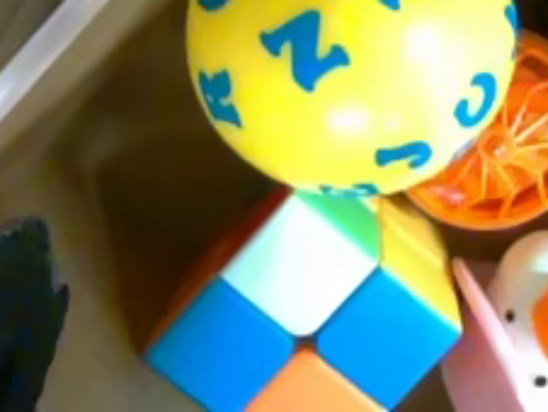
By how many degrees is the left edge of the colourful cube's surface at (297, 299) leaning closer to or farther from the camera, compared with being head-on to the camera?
Farther from the camera by 5°
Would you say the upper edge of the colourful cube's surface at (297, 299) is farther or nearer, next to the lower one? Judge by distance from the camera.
Nearer
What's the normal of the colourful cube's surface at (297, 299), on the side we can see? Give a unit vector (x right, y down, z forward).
[-0.11, 0.37, -0.92]
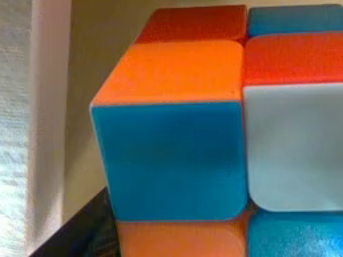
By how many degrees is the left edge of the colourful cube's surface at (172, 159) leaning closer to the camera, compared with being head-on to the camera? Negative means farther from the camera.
-12
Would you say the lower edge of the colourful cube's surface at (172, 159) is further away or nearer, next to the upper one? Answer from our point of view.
Further away
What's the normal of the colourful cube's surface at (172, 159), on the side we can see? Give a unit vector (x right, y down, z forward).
[-0.18, 0.48, -0.86]
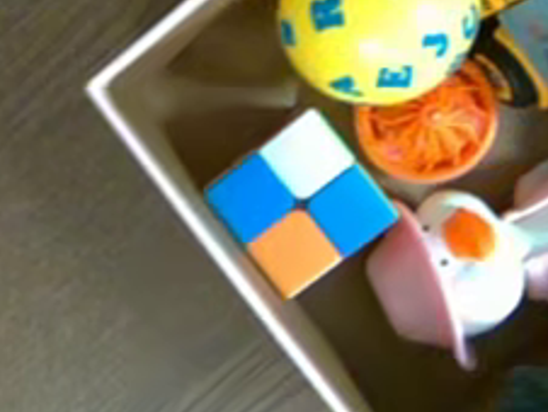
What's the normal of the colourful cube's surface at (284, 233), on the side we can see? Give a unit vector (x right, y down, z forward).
[0.05, 0.13, -0.99]
